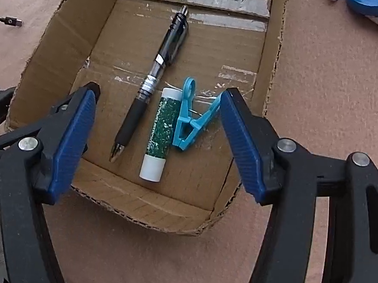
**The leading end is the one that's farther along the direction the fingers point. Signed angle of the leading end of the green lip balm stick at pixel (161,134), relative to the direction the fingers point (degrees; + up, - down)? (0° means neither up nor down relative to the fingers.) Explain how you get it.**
Ends: upper (173,87); lower (148,181)
Axis, lower to upper (right, down, forward): [0.23, -0.97, -0.01]
Fingers: [-0.11, -0.64, 0.76]
Result: 52

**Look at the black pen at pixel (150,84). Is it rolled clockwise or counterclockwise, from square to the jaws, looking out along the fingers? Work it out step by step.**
Ends: upper (187,8); lower (112,158)
Axis, lower to upper (right, down, forward): [0.39, -0.92, 0.10]
Fingers: [-0.11, -0.64, 0.76]
Result: clockwise

